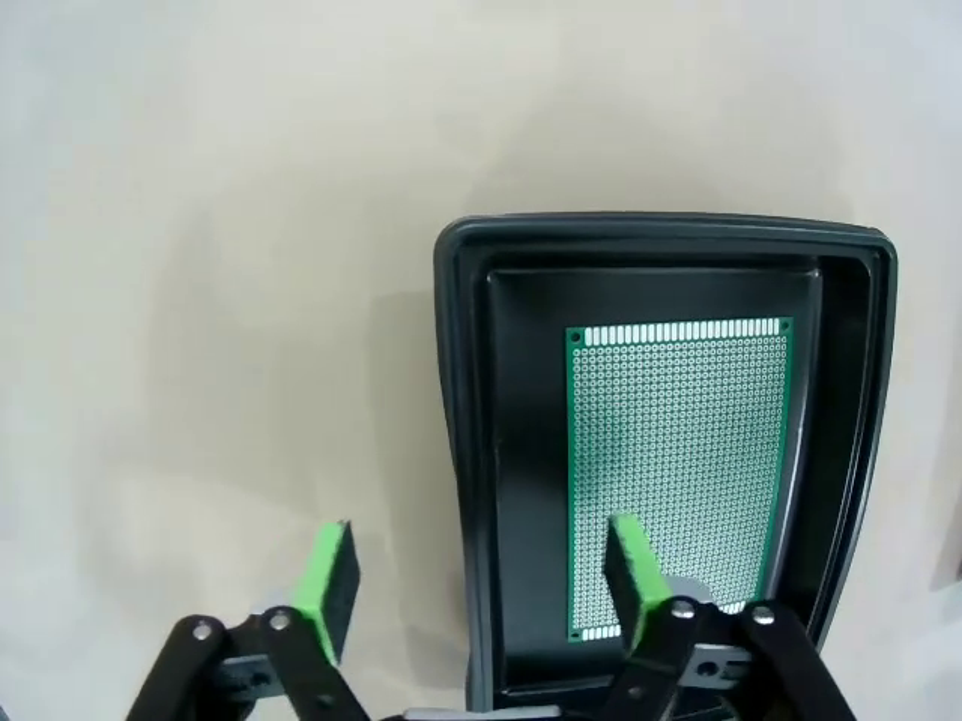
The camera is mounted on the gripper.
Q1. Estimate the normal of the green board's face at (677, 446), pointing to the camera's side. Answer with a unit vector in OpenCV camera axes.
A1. (0.03, 0.20, -0.98)

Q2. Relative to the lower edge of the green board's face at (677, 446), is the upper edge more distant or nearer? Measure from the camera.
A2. Nearer

